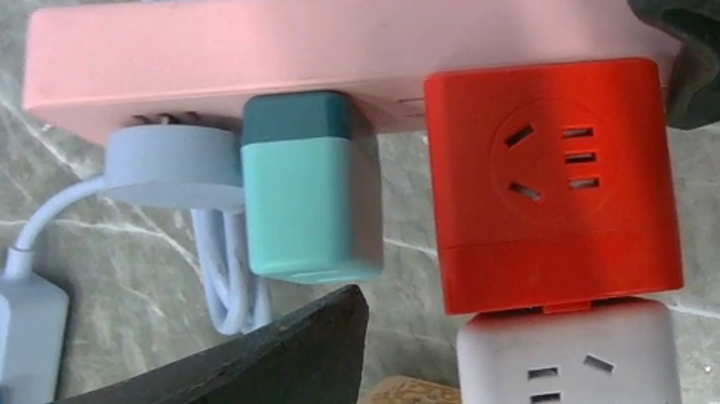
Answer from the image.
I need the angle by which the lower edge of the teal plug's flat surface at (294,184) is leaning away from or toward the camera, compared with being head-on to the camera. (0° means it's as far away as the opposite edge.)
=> toward by 10°
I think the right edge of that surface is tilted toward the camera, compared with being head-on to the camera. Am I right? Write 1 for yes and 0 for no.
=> 1
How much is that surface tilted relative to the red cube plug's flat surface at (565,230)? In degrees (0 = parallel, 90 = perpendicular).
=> 1°
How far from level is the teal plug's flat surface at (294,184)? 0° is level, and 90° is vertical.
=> 22°
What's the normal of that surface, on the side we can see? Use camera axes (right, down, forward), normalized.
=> x=-0.23, y=-0.15, z=-0.96
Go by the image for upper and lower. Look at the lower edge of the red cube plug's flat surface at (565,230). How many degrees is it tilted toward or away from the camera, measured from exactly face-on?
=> toward by 7°
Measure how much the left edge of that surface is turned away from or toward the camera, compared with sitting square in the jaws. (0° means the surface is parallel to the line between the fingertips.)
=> toward by 5°
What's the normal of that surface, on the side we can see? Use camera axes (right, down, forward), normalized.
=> x=-0.24, y=-0.16, z=-0.96
